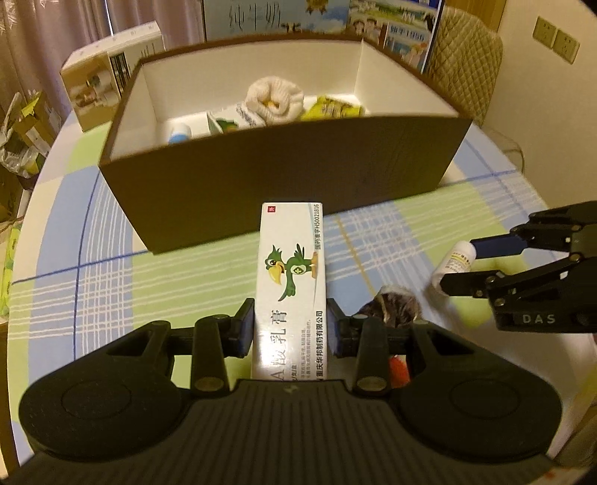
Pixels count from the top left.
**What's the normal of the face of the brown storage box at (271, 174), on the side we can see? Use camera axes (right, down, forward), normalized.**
[0.31, 0.81, -0.49]

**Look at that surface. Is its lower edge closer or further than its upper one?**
Further.

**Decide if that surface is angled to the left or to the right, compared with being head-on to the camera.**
Right.

